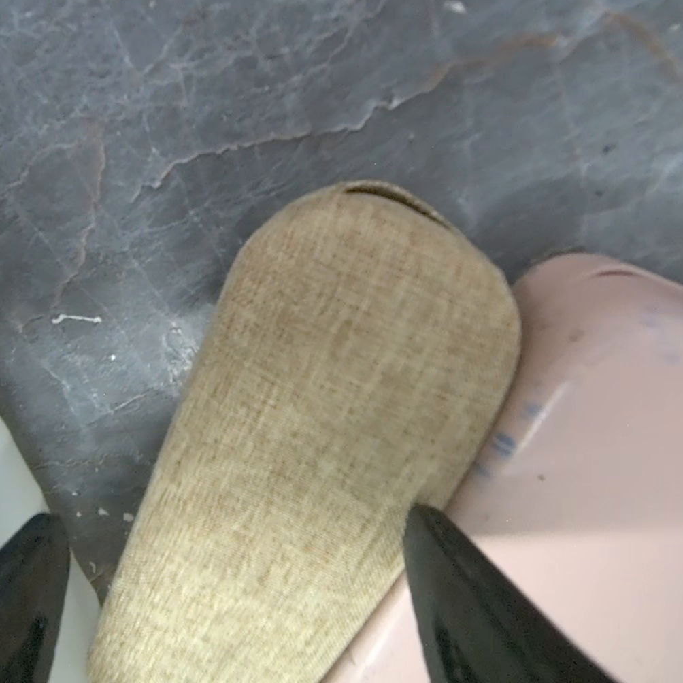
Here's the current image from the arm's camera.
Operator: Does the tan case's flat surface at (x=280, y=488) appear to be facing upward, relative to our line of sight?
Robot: No
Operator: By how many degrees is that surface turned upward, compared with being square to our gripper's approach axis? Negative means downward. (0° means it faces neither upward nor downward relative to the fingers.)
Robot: 8
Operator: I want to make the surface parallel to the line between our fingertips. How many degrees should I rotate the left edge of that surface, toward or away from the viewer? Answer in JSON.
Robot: {"turn": "toward", "degrees": 9}
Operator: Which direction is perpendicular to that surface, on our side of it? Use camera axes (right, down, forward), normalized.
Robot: [0.04, 0.43, -0.90]
